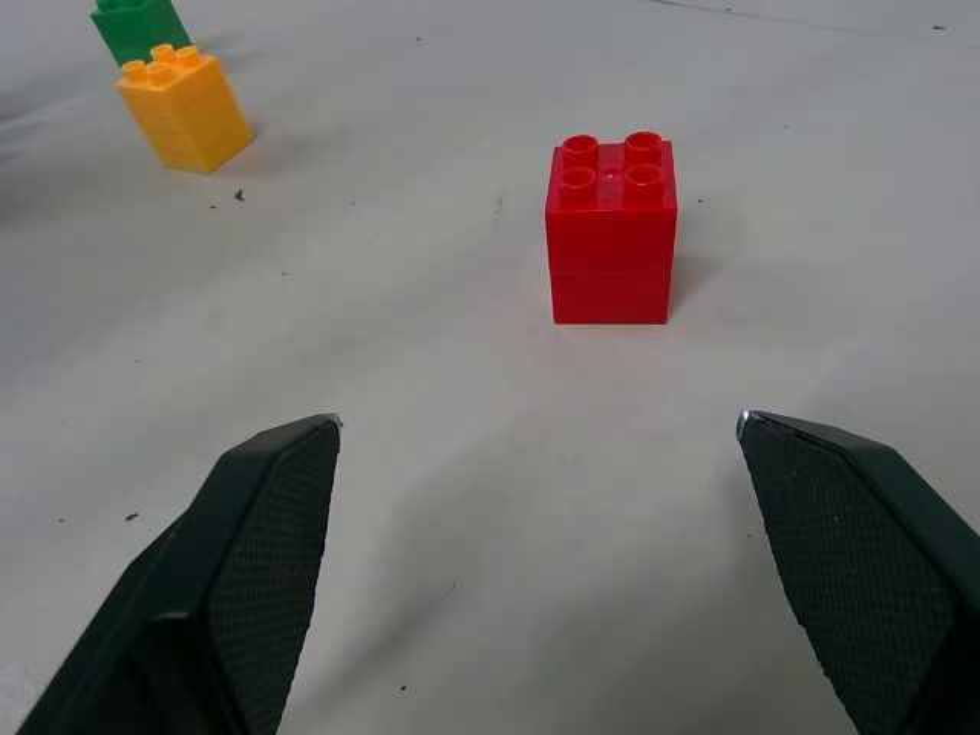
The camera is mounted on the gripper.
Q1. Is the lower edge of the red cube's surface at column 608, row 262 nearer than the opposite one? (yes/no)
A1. no

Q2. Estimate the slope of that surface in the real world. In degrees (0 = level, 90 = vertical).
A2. 86 degrees

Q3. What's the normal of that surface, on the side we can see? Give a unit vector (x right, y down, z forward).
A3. (-0.12, 0.70, -0.70)

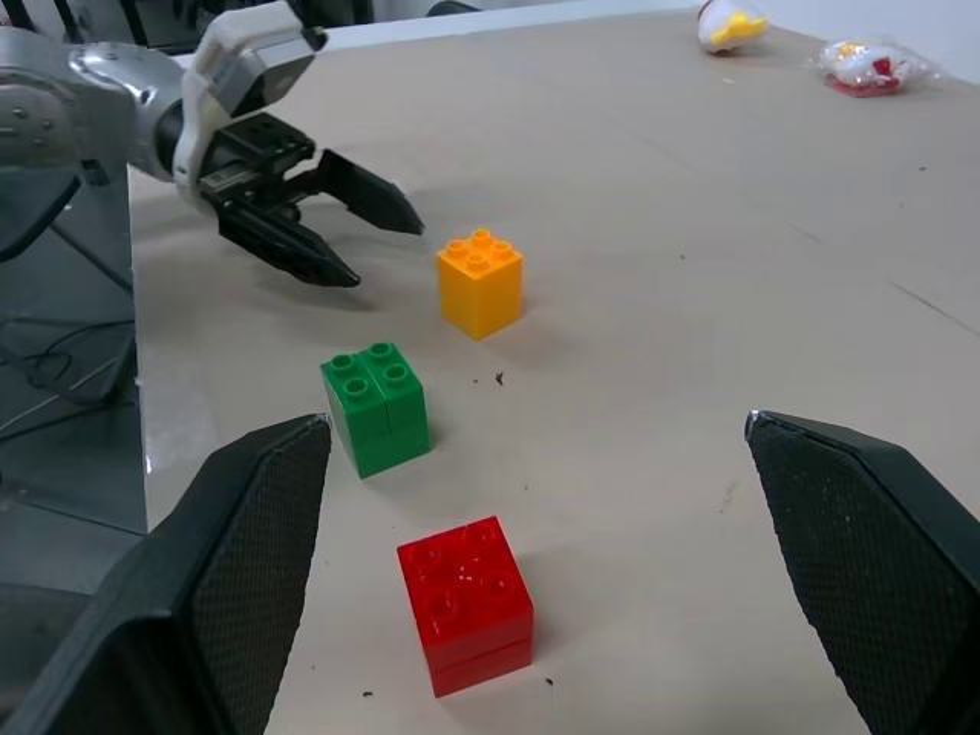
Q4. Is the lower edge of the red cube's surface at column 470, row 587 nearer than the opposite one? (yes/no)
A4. yes

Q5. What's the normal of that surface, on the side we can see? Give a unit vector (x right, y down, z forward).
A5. (-0.02, -0.70, -0.71)

